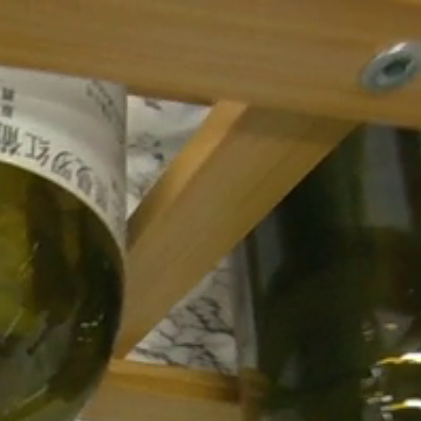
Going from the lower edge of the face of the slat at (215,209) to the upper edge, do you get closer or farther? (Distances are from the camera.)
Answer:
closer
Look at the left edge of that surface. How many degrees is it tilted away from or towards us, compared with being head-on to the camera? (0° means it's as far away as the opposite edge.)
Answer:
towards by 7°
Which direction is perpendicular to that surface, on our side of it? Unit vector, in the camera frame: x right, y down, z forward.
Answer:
[0.07, 0.76, -0.65]
